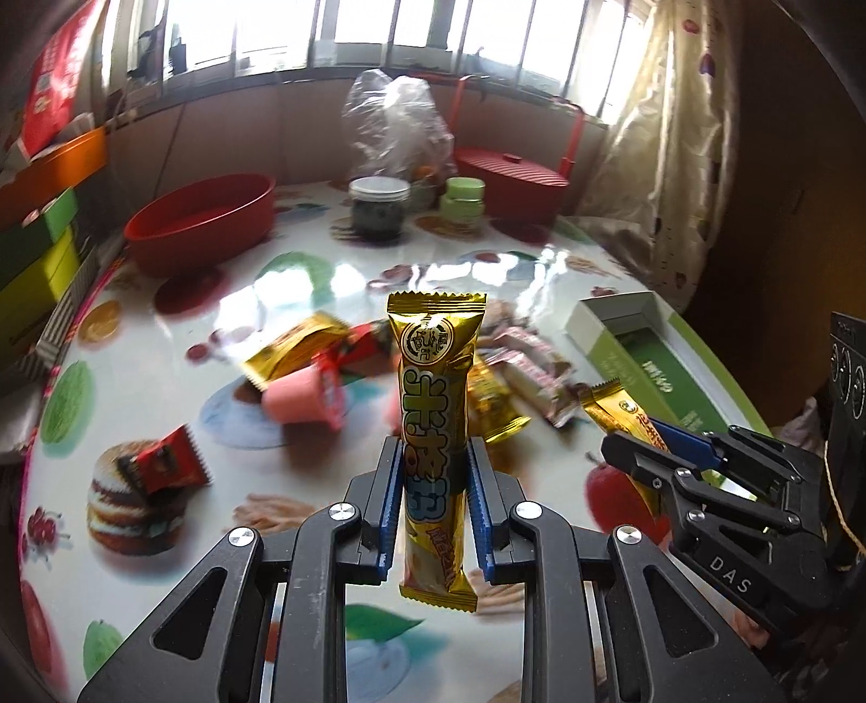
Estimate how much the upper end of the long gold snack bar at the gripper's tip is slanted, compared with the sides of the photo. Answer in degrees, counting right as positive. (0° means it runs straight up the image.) 0
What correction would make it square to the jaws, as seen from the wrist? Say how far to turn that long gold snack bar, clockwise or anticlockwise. 0 deg
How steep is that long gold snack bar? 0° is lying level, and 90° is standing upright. 45 deg
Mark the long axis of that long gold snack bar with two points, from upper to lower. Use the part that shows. [435, 291] and [434, 612]
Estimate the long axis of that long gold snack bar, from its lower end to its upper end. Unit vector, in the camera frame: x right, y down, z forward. (0.00, -1.00, -0.03)
